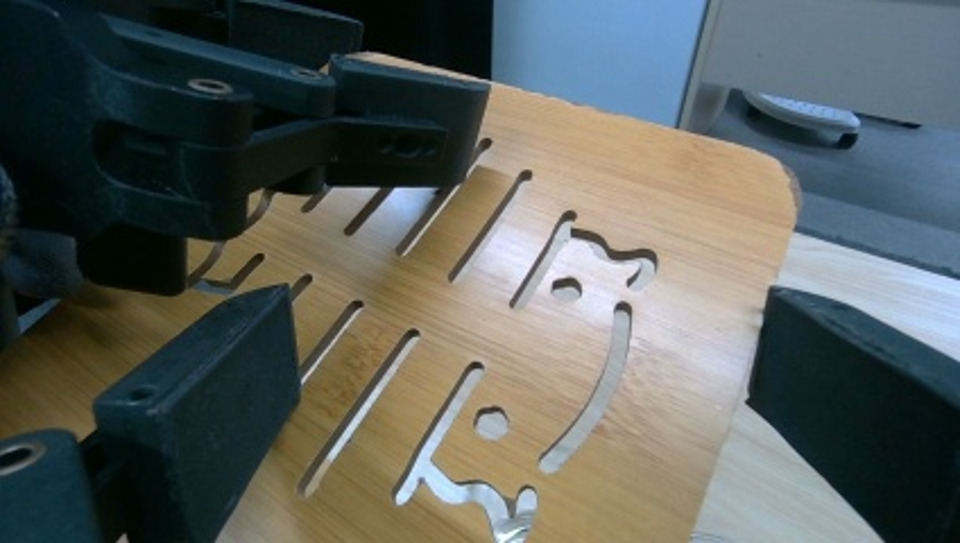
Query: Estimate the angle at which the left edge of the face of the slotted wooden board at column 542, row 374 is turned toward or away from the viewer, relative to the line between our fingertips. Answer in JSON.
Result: {"direction": "away", "degrees": 10}
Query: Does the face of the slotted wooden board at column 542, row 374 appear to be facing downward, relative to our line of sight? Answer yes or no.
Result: No.
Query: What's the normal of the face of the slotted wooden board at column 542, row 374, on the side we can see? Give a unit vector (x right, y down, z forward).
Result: [-0.16, -0.47, -0.87]
